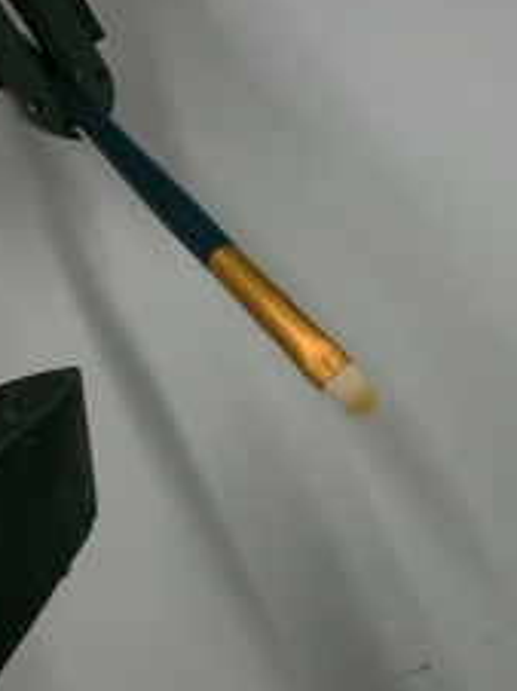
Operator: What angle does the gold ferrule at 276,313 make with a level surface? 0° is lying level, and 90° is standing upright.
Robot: 13°
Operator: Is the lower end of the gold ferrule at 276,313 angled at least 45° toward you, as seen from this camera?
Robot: No
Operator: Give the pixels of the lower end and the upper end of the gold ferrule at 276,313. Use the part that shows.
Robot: 335,374 and 215,252
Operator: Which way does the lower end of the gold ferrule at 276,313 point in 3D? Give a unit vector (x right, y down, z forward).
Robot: x=0.57, y=0.62, z=-0.54
